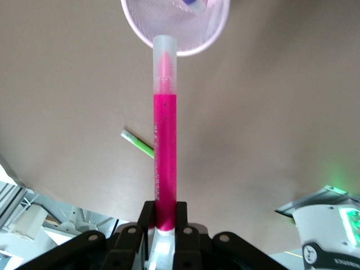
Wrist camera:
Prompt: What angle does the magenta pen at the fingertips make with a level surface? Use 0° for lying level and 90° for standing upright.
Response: 42 degrees

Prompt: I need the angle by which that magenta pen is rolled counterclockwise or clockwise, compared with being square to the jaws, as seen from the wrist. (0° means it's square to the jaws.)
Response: 0 degrees

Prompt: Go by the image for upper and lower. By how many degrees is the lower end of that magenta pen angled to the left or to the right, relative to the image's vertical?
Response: to the right by 1 degree

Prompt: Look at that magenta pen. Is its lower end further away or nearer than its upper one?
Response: further away

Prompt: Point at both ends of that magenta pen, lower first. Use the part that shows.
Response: (166, 232) and (163, 35)

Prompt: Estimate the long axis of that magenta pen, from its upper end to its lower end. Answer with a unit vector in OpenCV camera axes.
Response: [0.01, 0.99, 0.13]

